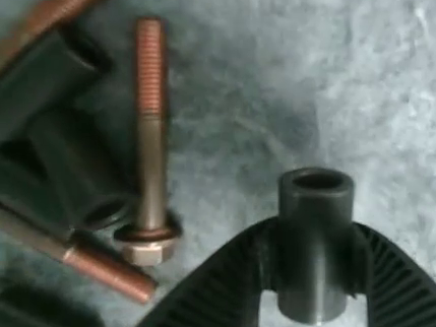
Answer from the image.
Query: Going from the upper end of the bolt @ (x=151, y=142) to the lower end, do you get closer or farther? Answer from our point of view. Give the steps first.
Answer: Ends: lower (x=152, y=265); upper (x=149, y=17)
Axis, upper to lower (right, down, forward): x=-0.01, y=0.98, z=0.20
Result: Farther
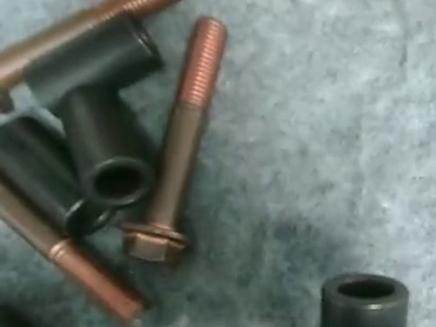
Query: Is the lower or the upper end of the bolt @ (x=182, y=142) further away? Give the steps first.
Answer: Ends: upper (x=216, y=19); lower (x=150, y=261)
Axis, lower to upper (right, down, forward): x=0.25, y=-0.93, z=0.27
Result: The upper end
